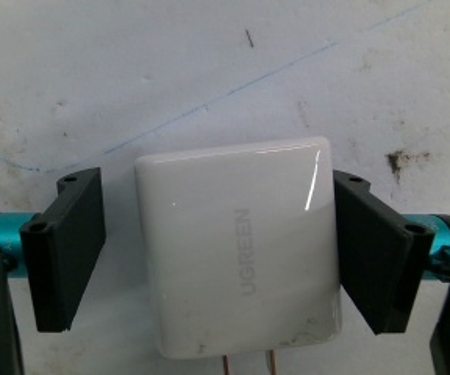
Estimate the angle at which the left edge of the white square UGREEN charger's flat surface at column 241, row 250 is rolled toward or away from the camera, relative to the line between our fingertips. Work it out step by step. Normal (right, down, forward): [0.15, 0.06, -0.99]
Line between the fingertips: [0.99, 0.00, 0.14]
Result: toward the camera by 1 degree
